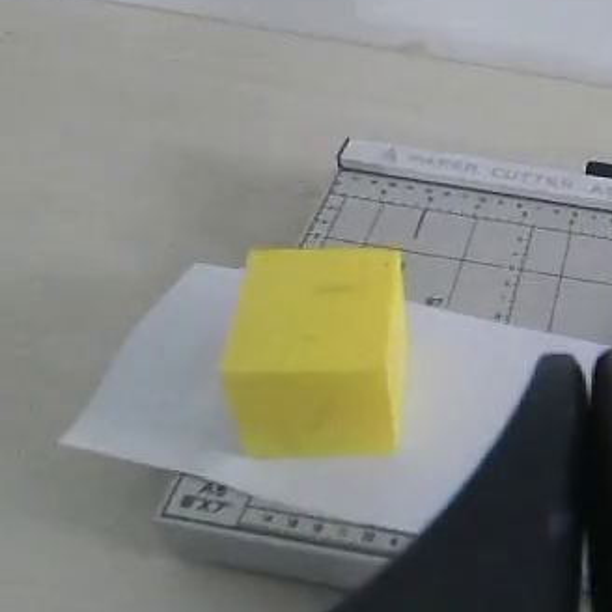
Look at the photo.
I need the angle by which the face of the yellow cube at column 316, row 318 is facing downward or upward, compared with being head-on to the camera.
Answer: up by 39 degrees
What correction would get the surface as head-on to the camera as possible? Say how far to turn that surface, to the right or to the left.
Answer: turn it right by 9 degrees
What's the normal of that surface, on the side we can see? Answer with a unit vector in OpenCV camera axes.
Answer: x=-0.13, y=-0.63, z=-0.76
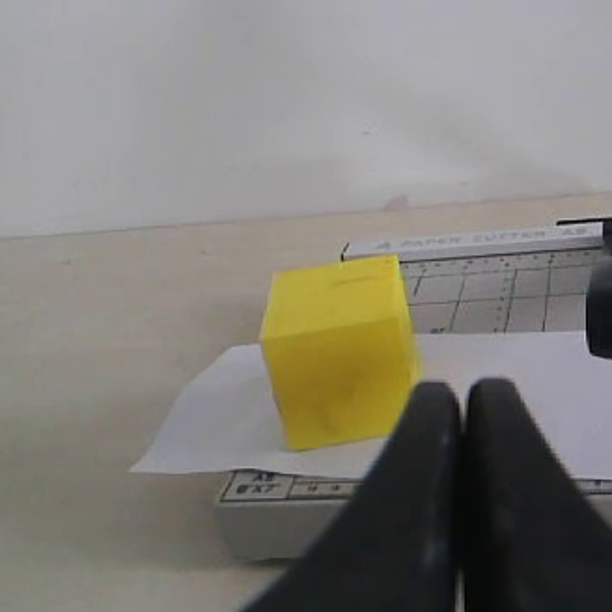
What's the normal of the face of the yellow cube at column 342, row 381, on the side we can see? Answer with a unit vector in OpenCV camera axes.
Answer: x=-0.07, y=0.52, z=-0.85
